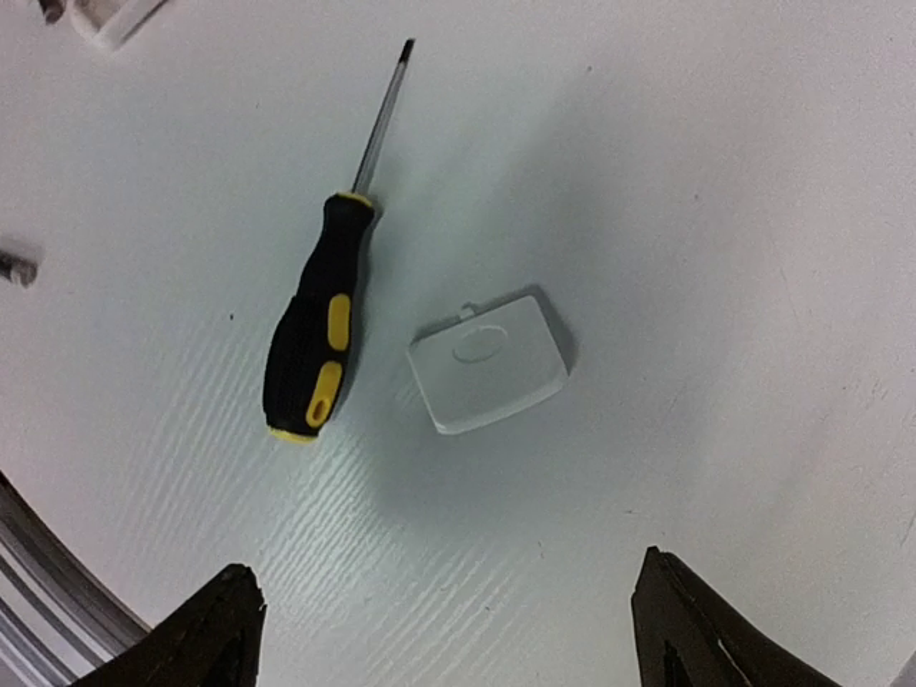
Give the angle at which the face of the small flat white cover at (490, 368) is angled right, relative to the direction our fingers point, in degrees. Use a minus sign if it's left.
-5

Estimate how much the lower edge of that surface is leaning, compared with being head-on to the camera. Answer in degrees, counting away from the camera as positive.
-2

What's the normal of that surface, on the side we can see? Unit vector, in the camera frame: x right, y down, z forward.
x=-0.05, y=-0.09, z=-0.99

